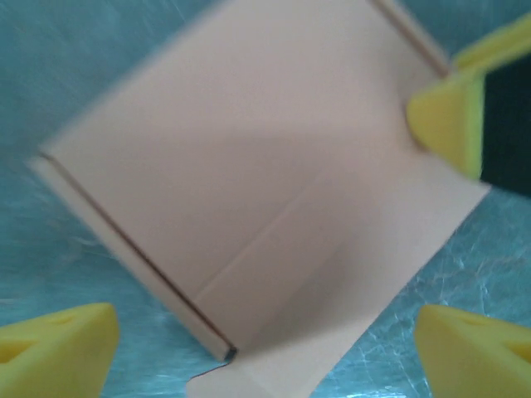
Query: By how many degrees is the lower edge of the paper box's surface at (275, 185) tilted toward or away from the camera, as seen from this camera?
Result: 6 degrees toward the camera
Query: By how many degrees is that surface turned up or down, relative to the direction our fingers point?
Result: 29 degrees up
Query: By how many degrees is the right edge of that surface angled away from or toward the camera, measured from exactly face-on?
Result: 11 degrees away from the camera
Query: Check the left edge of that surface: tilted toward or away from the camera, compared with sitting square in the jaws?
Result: Toward the camera
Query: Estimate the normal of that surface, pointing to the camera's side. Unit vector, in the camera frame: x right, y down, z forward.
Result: (0.15, -0.06, -0.99)
